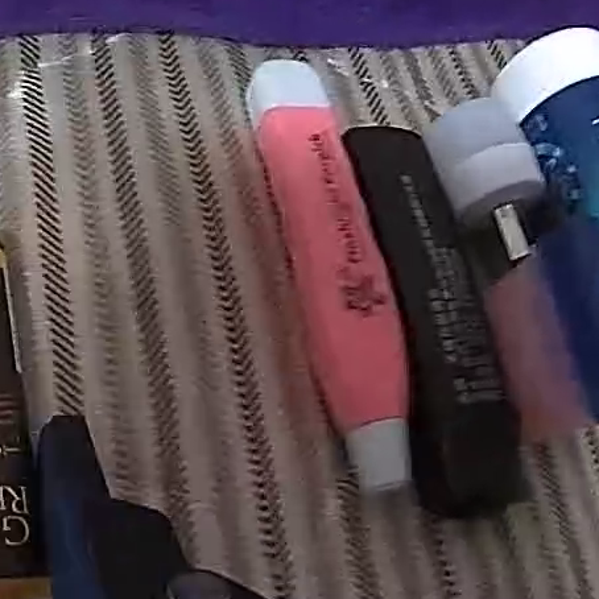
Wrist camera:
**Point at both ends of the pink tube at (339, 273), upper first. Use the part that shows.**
(277, 58) and (383, 491)

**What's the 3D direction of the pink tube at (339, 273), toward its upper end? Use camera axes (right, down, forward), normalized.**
(-0.21, -0.92, 0.34)

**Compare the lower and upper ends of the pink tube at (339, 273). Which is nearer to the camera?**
Lower.

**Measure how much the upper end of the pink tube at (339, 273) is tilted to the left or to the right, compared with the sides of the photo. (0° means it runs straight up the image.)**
Left by 14 degrees.

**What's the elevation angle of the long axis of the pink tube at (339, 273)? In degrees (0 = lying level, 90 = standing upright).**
1 degree.

